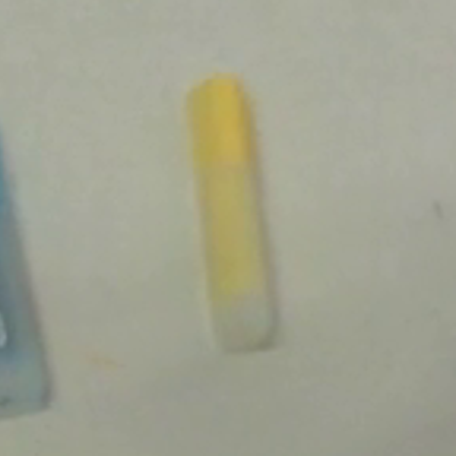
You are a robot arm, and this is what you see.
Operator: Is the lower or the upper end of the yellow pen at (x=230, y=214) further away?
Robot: Upper
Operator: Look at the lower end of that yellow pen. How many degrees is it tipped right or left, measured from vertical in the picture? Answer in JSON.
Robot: {"direction": "right", "degrees": 7}
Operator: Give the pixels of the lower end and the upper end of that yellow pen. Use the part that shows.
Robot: (x=247, y=351) and (x=214, y=77)
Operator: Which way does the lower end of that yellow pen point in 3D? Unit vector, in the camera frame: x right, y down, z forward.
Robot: (0.11, 0.91, -0.39)
